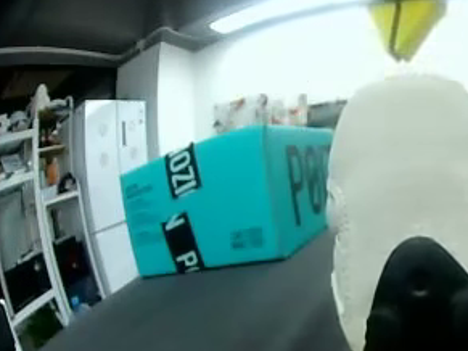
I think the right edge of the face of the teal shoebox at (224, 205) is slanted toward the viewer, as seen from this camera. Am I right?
Yes

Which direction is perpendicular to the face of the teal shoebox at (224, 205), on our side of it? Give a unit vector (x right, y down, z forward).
(-0.53, 0.11, -0.84)

